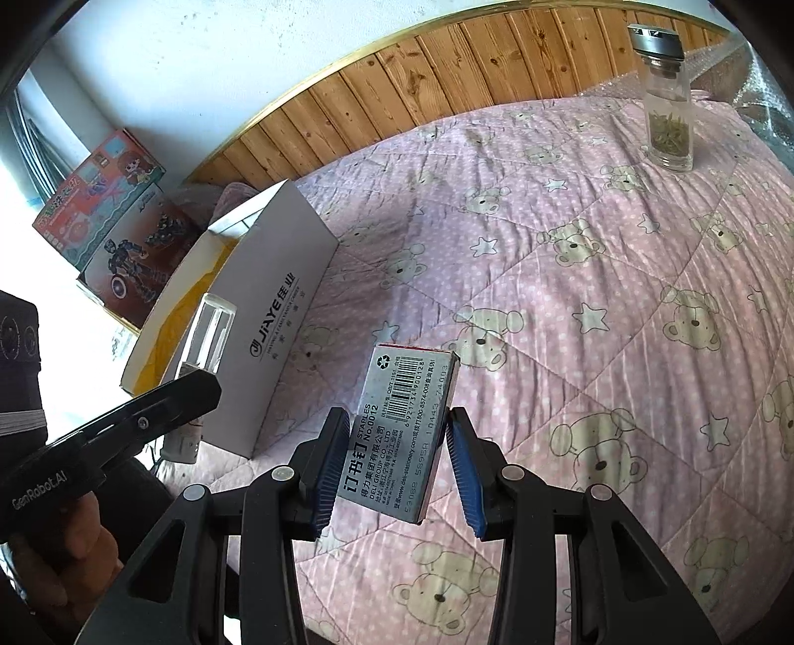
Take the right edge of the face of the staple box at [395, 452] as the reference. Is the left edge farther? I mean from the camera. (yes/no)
Yes
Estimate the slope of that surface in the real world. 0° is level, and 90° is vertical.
14 degrees
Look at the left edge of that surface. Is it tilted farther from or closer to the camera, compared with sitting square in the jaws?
Farther
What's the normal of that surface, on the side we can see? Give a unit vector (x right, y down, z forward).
(-0.40, -0.36, -0.84)
